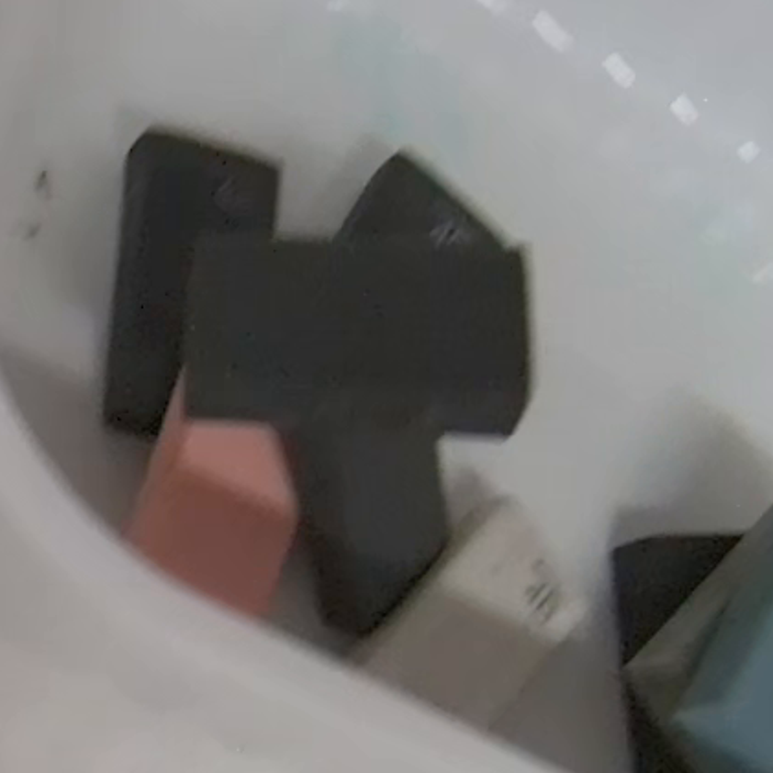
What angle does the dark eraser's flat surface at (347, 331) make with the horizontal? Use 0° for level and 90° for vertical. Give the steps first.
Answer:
Normal (right, down, forward): (0.28, -0.52, -0.81)
Up: (0.55, -0.33, -0.77)
Result: 19°
